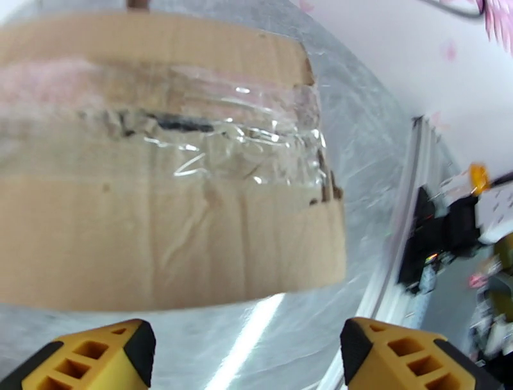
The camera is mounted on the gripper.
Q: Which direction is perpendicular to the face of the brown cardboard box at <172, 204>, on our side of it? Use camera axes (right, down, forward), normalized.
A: (0.41, -0.21, -0.89)
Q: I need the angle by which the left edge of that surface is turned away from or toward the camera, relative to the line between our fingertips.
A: 22 deg toward the camera
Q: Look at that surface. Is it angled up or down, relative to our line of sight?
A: Up
